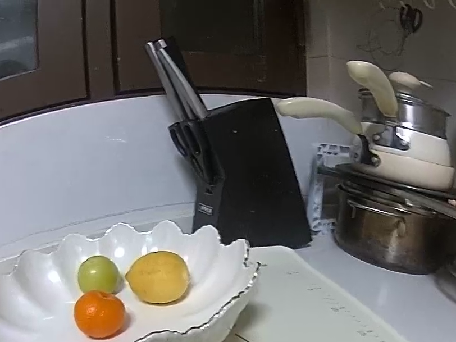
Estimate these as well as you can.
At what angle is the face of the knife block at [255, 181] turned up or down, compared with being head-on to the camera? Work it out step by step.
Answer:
Normal (right, down, forward): x=0.43, y=0.10, z=-0.90
Result: down by 9 degrees
